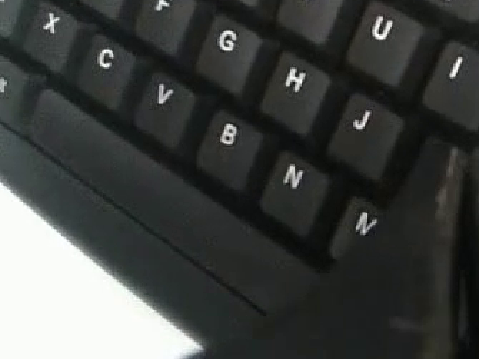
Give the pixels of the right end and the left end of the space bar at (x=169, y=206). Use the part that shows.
(x=300, y=299) and (x=28, y=105)

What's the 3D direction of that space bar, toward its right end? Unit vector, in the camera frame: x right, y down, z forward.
(0.73, 0.52, -0.44)

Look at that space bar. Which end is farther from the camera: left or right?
The left end

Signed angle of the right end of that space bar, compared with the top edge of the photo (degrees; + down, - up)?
36

